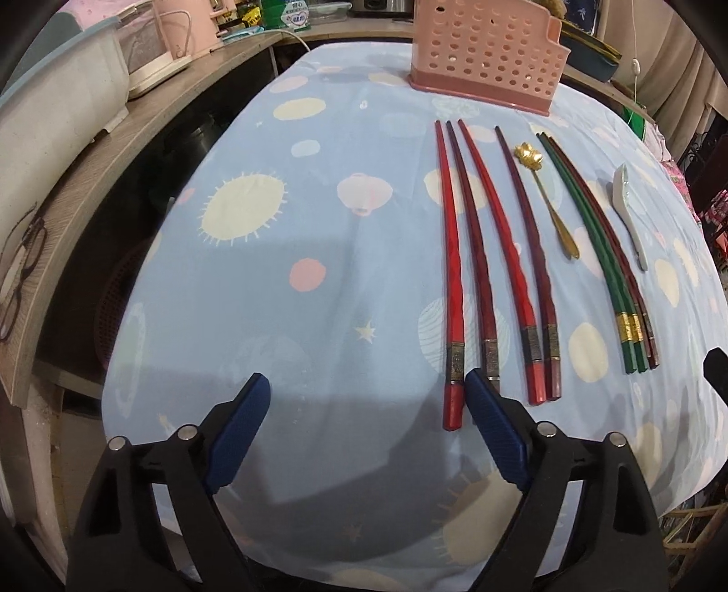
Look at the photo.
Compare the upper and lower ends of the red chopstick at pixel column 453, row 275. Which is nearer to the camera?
lower

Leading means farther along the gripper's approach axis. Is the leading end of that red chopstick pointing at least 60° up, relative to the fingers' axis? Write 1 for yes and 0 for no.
0

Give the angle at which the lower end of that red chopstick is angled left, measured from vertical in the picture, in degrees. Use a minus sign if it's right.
-3

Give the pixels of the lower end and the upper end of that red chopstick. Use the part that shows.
column 451, row 430 and column 436, row 121

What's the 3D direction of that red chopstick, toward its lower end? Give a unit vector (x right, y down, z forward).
(-0.11, 0.90, -0.42)

